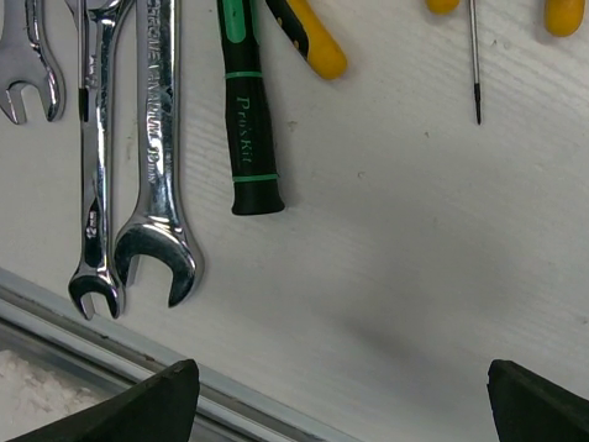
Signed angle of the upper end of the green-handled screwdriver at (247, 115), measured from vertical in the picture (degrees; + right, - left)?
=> -5
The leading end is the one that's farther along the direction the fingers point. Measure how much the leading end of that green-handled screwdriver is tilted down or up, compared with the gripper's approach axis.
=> up by 57 deg
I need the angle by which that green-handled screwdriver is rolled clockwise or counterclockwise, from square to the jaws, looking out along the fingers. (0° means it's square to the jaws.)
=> counterclockwise by 3 deg
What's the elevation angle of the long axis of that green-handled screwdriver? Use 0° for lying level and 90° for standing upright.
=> 6 deg
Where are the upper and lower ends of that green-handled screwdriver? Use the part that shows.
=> (237, 0) and (257, 214)
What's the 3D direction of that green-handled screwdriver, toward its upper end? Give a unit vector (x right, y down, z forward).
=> x=-0.07, y=-0.99, z=-0.09
